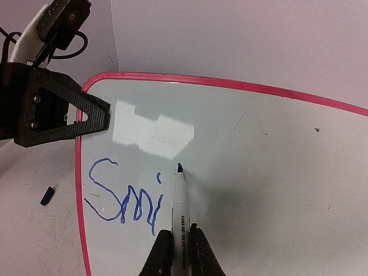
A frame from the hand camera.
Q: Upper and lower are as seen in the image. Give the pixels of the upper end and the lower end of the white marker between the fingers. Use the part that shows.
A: <179, 163> and <182, 275>
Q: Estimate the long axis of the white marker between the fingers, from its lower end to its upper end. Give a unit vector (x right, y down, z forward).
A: [-0.03, -0.37, 0.93]
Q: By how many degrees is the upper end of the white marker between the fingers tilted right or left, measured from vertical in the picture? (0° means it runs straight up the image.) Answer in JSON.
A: {"direction": "left", "degrees": 1}
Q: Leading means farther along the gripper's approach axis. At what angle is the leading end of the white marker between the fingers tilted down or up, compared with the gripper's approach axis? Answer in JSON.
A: {"direction": "down", "degrees": 4}
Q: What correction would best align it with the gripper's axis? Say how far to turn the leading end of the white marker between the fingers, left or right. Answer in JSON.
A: {"turn": "right", "degrees": 1}
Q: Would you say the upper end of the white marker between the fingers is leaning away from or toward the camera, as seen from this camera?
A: Away
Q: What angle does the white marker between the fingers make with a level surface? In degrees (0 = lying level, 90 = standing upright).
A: 19°
